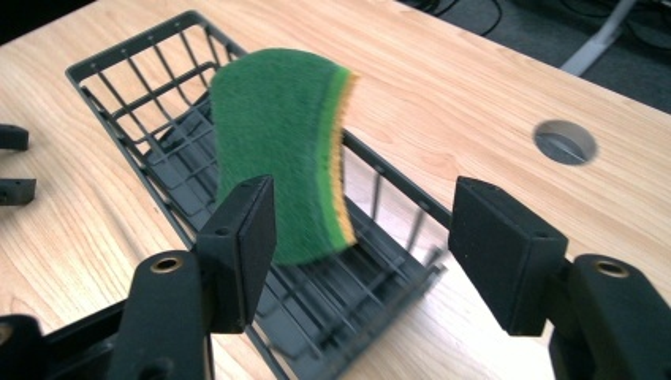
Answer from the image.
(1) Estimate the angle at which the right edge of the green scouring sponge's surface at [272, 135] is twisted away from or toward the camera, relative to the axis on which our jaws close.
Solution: 30° toward
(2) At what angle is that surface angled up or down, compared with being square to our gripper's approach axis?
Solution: 13° up
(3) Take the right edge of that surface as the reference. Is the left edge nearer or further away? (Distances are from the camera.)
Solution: Further away
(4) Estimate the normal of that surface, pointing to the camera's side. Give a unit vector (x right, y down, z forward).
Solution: (-0.50, 0.06, -0.87)
